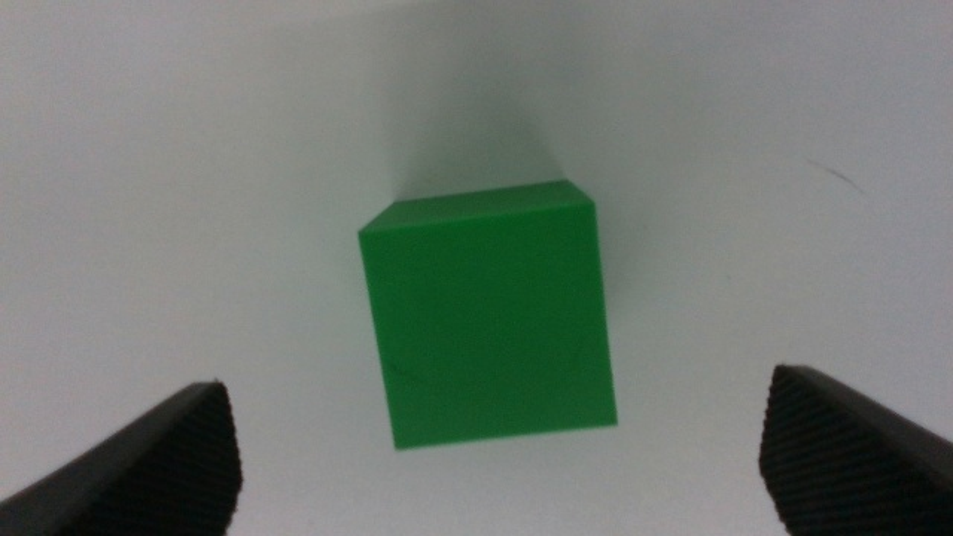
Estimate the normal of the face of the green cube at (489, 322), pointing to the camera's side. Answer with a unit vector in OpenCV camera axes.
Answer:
(-0.02, 0.20, -0.98)
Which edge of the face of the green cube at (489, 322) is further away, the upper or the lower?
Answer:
lower
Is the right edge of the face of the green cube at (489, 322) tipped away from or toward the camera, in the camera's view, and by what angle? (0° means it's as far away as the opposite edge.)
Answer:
0°
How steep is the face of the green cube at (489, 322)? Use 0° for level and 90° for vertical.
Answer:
1°
